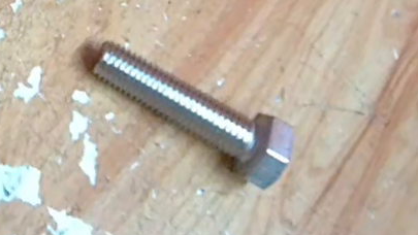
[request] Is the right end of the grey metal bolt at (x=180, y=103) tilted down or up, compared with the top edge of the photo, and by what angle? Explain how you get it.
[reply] Ends: right (x=287, y=166); left (x=85, y=48)
Result: down by 30°
